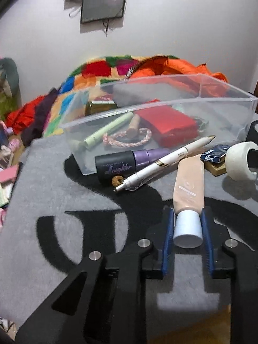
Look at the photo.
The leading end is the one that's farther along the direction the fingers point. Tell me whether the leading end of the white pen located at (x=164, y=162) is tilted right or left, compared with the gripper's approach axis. right
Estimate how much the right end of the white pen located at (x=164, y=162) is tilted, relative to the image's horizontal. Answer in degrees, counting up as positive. 30
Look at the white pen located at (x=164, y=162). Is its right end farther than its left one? yes
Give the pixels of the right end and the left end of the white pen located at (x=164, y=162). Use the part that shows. (x=214, y=134) and (x=115, y=192)
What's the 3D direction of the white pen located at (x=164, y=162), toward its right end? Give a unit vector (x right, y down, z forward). x=0.85, y=-0.49, z=0.18
